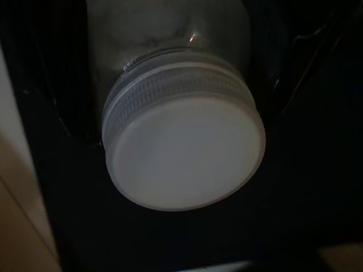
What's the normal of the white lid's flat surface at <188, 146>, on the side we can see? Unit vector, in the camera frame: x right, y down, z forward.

[0.14, 0.57, -0.81]

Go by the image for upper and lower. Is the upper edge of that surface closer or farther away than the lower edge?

Closer

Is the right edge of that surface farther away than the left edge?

Yes

